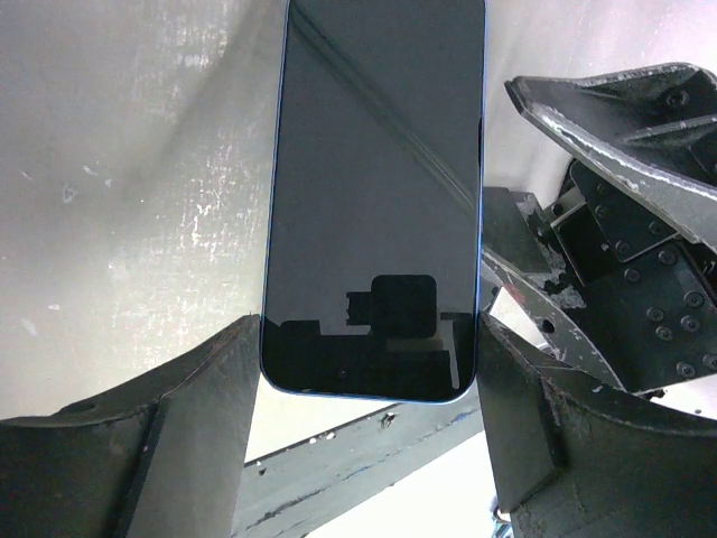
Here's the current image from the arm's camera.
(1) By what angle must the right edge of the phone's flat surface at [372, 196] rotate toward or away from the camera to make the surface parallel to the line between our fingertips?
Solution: Turn it 1° toward the camera
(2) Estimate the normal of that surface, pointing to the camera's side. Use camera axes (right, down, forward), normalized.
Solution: x=-0.01, y=-0.04, z=-1.00
